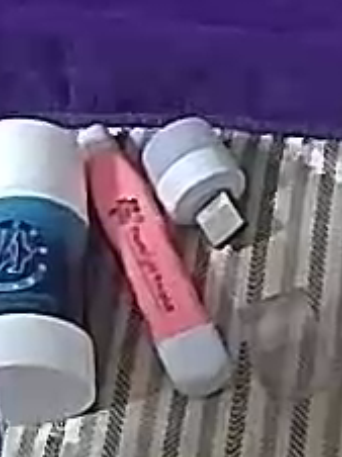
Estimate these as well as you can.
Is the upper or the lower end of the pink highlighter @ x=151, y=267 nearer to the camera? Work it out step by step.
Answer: Ends: upper x=95, y=140; lower x=210, y=392
Axis, lower to upper (right, down, forward): [-0.35, -0.75, 0.56]
Result: The lower end
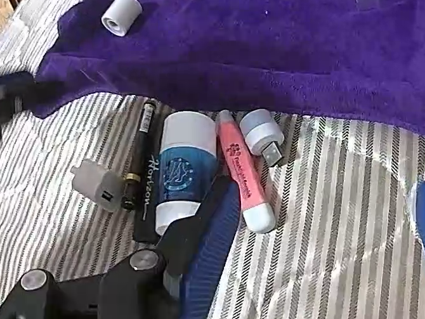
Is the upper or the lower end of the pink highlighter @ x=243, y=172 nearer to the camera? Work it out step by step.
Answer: Ends: upper x=222, y=110; lower x=265, y=233
Axis, lower to upper (right, down, forward): [-0.23, -0.82, 0.52]
Result: The lower end
